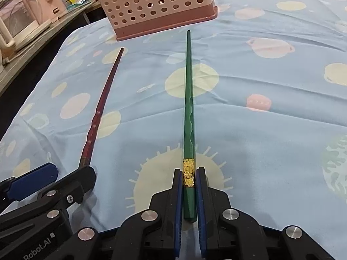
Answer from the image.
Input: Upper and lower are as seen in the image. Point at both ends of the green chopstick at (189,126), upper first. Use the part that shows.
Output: (188,30) and (189,222)
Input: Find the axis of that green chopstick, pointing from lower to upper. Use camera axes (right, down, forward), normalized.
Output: x=0.05, y=-0.76, z=0.64
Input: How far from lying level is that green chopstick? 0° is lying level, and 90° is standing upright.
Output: 1°
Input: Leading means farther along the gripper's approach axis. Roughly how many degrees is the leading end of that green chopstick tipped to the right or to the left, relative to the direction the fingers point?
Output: 0°
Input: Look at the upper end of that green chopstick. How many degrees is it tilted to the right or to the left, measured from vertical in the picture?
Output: 0°
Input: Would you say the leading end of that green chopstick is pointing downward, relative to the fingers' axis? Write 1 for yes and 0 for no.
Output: 0
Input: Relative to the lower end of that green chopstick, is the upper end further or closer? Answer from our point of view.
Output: further
